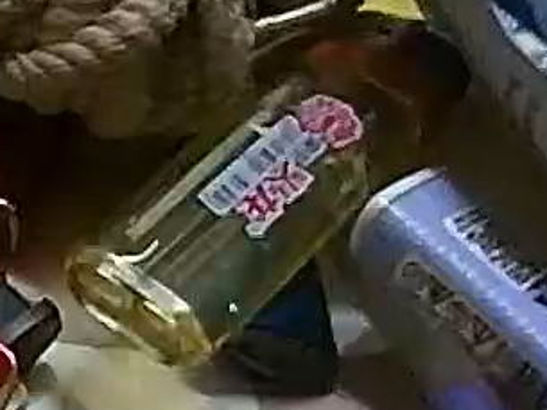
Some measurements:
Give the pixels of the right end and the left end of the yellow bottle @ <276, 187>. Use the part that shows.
<434, 33> and <115, 341>

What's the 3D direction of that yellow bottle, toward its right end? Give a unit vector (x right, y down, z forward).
(0.54, -0.53, 0.65)

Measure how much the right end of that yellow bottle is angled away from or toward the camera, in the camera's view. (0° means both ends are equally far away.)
Away by 44°.

